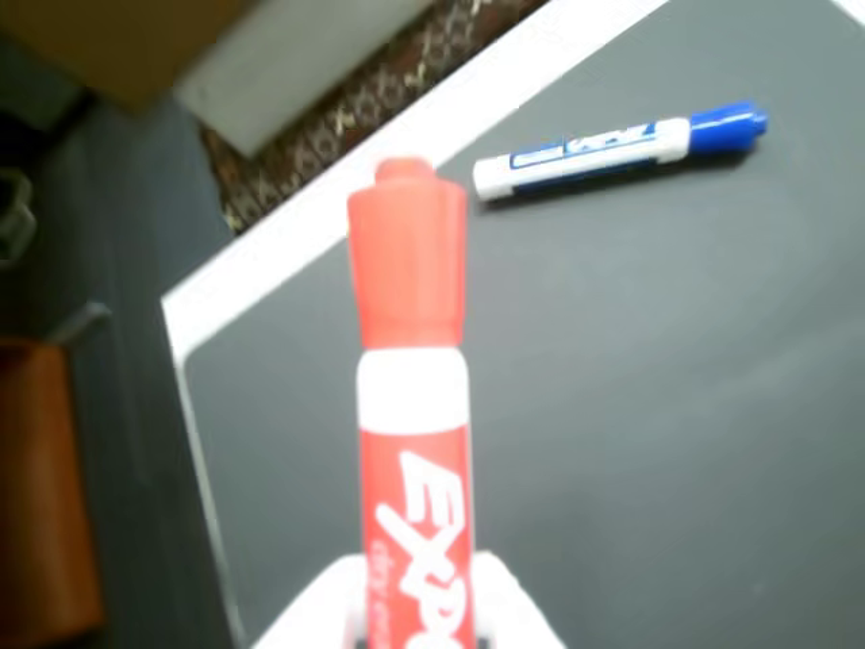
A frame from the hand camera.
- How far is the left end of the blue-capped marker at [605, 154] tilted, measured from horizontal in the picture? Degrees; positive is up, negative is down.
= -12
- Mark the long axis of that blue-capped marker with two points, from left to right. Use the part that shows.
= [474, 184] and [767, 120]
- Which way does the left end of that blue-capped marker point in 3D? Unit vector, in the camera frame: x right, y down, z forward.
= x=-0.88, y=0.06, z=0.47
